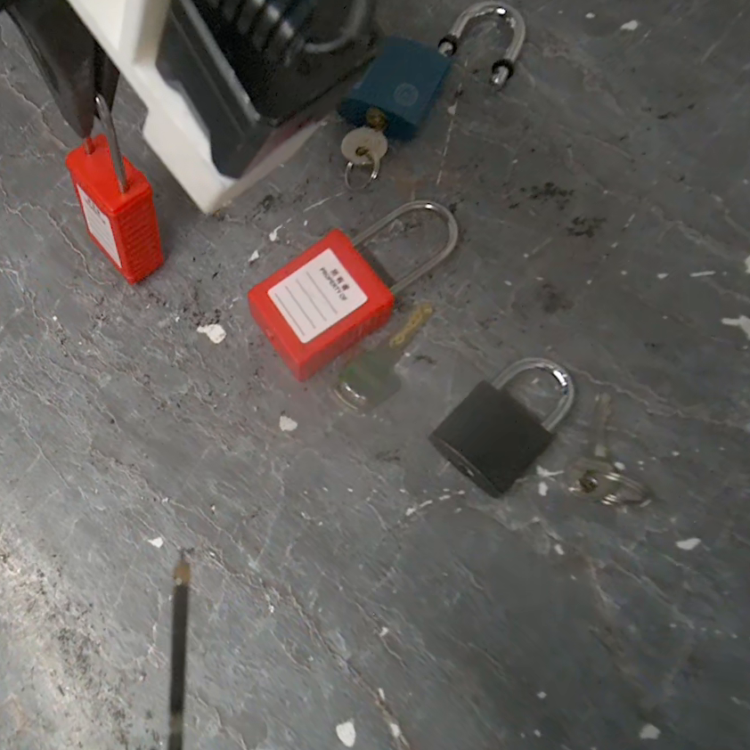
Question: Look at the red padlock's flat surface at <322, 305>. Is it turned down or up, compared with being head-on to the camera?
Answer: Up.

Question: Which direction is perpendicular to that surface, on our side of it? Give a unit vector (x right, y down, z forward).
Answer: x=0.09, y=-0.35, z=-0.93

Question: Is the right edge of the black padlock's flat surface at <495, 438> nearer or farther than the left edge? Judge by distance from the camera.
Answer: Farther.

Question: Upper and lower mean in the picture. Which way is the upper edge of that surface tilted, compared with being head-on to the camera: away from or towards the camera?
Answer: Away.

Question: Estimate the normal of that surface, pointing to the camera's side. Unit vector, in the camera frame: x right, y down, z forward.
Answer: x=0.08, y=-0.34, z=-0.94

